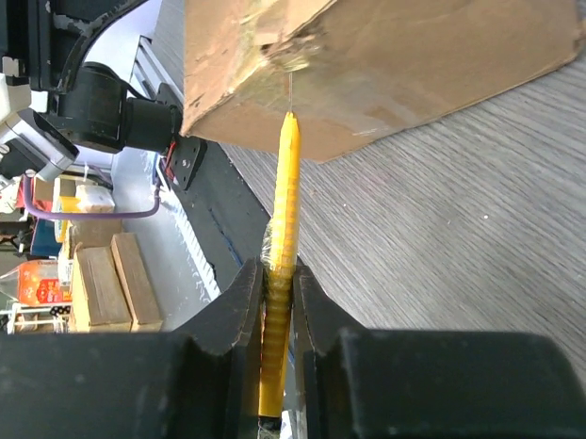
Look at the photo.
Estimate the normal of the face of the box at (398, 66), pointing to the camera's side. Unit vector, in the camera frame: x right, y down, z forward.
x=0.07, y=0.99, z=-0.14
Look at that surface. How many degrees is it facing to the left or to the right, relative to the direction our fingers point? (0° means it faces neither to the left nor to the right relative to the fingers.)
5 degrees right
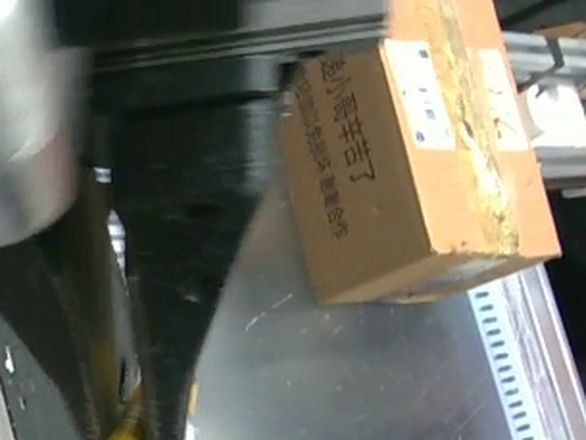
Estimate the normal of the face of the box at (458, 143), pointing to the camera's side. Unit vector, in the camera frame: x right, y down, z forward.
x=0.69, y=-0.40, z=-0.60
